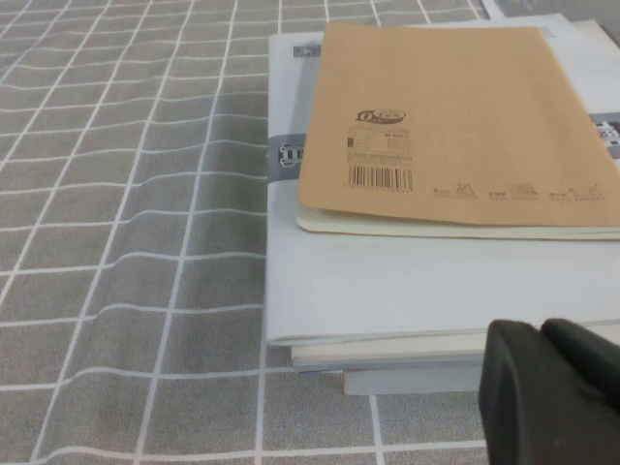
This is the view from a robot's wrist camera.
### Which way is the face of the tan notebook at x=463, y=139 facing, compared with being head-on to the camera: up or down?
up

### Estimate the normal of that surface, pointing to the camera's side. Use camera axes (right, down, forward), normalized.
[0.00, -0.76, -0.64]

